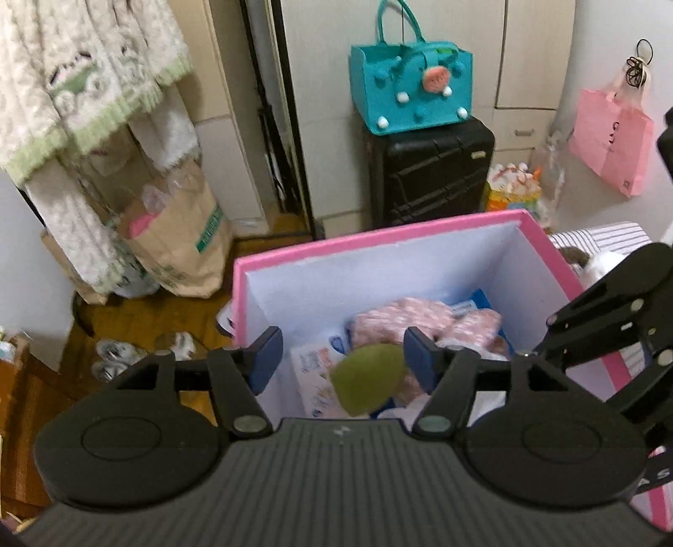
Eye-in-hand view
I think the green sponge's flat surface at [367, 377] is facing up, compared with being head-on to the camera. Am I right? yep
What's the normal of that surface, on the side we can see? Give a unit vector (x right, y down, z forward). x=-0.09, y=-0.50, z=-0.86
